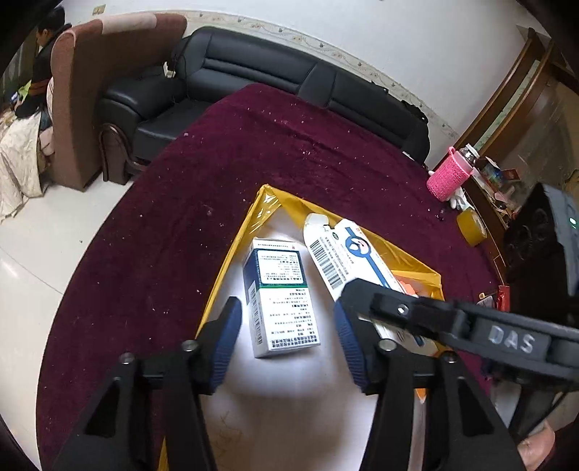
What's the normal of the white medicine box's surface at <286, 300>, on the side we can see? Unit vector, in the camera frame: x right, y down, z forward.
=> x=0.41, y=-0.57, z=-0.71
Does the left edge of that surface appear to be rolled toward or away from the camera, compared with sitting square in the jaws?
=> toward the camera
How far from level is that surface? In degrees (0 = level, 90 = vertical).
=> 1 deg
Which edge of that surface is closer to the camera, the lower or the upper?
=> the lower edge
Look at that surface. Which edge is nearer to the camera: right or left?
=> the left edge
